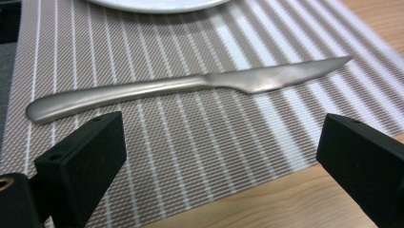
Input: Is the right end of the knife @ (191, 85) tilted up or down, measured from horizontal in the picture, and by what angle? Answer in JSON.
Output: {"direction": "up", "degrees": 7}
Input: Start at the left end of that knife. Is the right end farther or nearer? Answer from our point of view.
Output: Farther
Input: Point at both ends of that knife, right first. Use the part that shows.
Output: (352, 67) and (23, 105)
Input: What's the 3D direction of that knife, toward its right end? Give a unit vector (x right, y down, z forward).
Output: (0.97, -0.14, 0.18)
